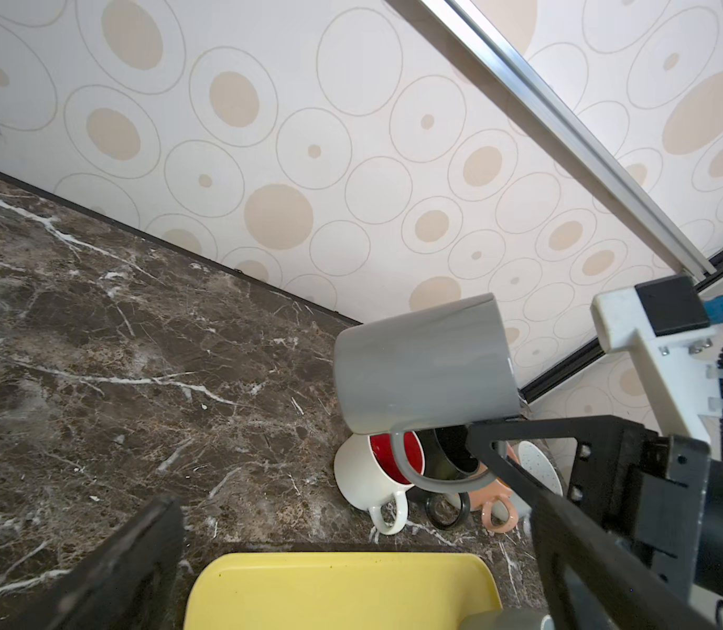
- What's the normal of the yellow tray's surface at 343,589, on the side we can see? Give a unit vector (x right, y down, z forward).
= [0.56, -0.61, -0.55]
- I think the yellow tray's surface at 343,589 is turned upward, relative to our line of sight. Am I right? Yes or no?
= yes
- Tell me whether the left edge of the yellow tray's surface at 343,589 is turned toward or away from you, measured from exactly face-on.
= toward
